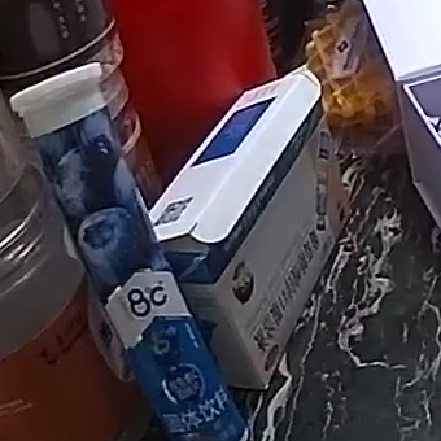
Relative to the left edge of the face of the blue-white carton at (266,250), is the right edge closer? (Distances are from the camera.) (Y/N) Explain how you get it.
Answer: Normal (right, down, forward): (0.84, 0.03, -0.54)
Result: N
